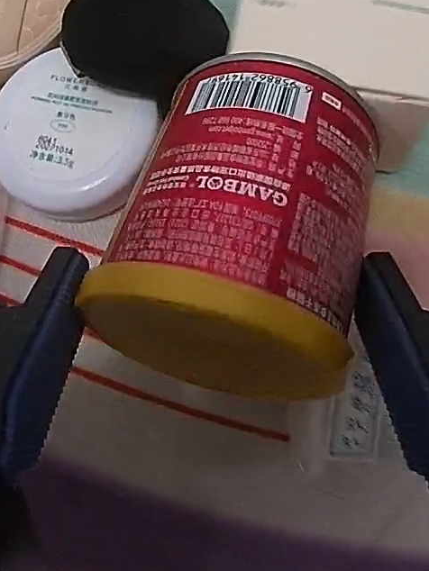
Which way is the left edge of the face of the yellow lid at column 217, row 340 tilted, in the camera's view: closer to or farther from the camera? farther from the camera
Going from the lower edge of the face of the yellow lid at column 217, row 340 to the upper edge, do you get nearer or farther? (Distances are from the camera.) nearer
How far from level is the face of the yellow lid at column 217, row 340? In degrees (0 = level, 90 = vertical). 71°
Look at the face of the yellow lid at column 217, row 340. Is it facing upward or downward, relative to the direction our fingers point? downward
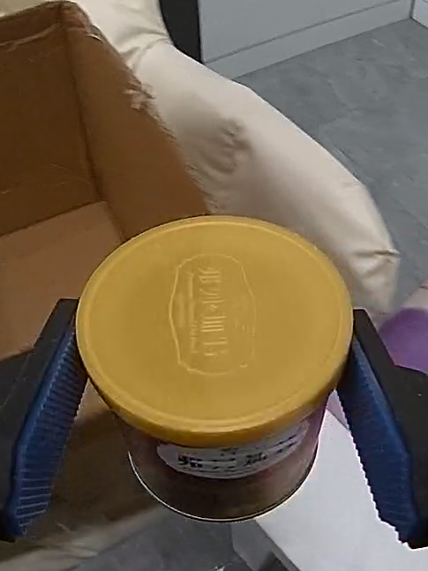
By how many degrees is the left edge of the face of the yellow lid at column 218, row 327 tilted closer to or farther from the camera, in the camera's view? closer to the camera by 1°
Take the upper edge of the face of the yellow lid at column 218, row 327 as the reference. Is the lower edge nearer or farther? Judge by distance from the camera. nearer
